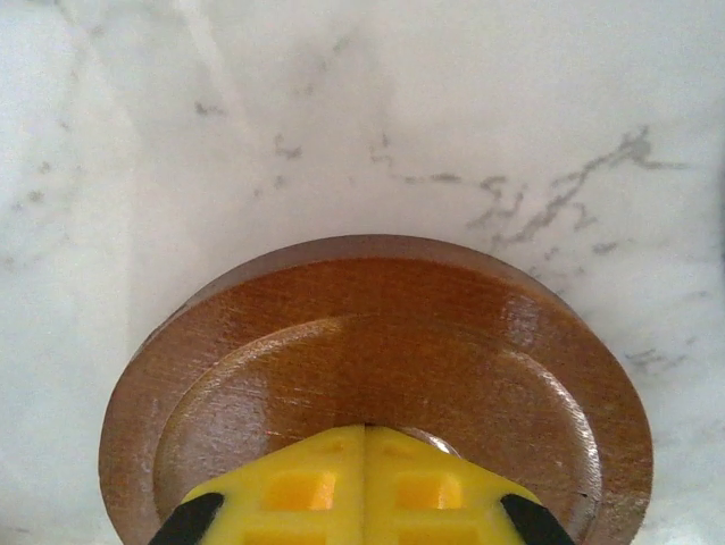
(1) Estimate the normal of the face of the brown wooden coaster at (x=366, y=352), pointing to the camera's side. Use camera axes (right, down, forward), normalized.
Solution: [0.00, 0.35, -0.94]
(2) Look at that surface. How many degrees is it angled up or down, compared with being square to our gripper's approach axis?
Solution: 4° up
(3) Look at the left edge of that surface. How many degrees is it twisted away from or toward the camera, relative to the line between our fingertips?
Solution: 0°
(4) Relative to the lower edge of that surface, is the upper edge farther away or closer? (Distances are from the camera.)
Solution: Closer
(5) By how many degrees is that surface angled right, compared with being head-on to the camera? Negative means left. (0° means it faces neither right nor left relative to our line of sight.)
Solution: 0
